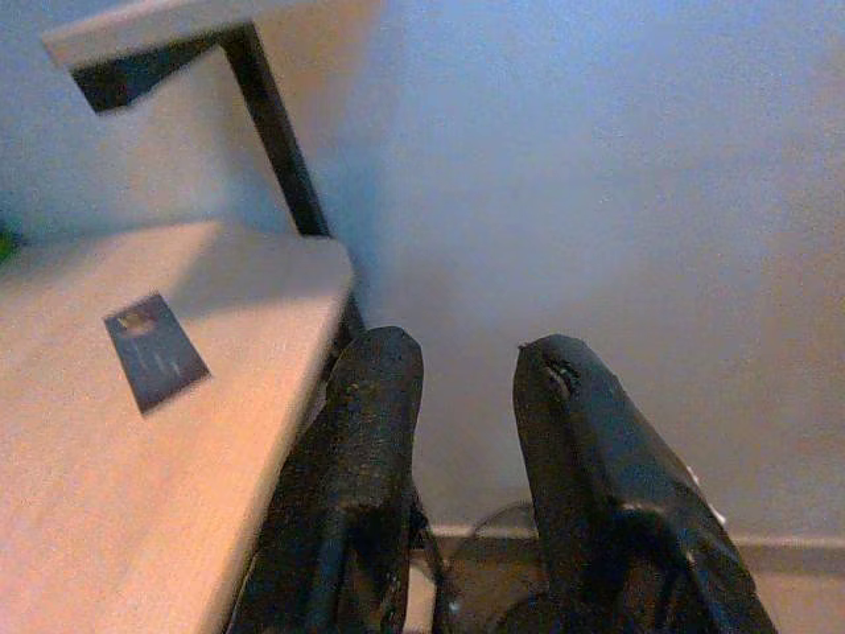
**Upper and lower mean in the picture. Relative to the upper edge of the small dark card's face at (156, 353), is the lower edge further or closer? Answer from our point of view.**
closer

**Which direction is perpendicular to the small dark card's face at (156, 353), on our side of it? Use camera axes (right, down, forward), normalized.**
x=-0.19, y=-0.78, z=-0.60

